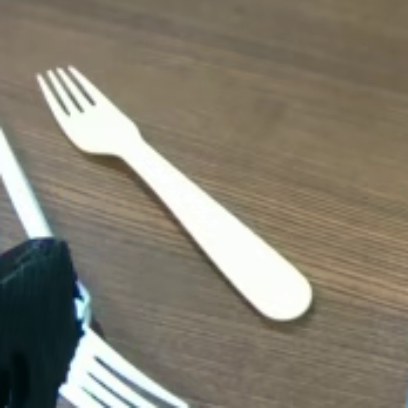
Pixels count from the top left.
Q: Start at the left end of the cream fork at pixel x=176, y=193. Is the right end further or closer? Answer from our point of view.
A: closer
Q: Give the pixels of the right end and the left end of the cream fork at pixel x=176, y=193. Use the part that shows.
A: x=306, y=310 and x=42, y=72
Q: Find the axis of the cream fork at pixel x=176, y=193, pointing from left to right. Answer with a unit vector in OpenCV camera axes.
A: x=0.64, y=0.58, z=-0.50
